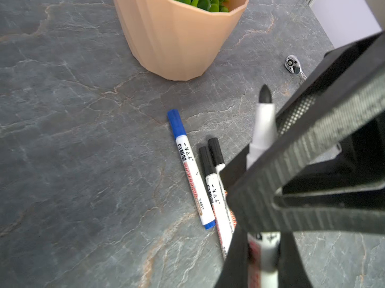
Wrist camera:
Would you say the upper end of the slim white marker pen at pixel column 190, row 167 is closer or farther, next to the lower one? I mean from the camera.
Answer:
farther
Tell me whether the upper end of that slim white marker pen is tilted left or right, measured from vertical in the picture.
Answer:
left
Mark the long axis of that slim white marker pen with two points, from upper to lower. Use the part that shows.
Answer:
column 172, row 109 and column 210, row 228
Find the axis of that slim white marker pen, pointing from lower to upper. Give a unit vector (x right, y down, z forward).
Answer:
(-0.32, -0.91, 0.27)
